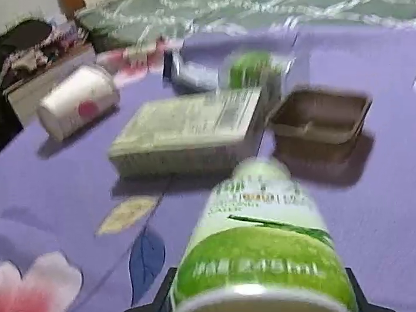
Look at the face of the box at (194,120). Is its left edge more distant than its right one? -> yes
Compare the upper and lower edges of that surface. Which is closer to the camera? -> lower
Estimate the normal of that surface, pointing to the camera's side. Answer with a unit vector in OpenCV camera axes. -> (-0.28, -0.78, -0.57)
